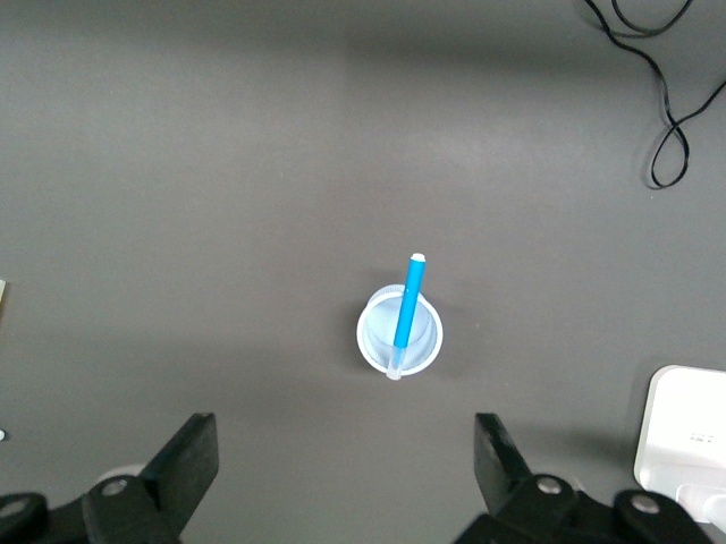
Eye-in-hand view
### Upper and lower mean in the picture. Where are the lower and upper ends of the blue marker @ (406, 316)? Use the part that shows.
(392, 379) and (419, 254)

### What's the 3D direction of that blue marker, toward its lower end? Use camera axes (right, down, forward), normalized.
(-0.18, 0.96, 0.19)

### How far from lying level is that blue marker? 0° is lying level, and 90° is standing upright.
5°

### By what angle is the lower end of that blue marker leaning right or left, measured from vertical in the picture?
left by 12°

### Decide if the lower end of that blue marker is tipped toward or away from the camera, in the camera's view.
away from the camera

